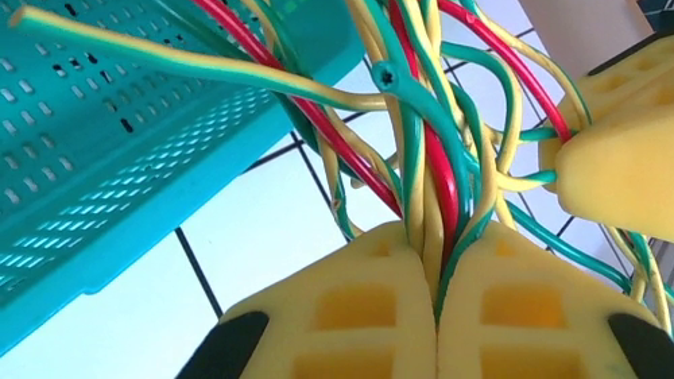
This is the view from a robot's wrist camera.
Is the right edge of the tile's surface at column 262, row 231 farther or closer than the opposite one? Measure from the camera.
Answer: Farther
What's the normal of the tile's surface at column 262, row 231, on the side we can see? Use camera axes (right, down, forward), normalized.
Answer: [0.53, -0.24, -0.81]
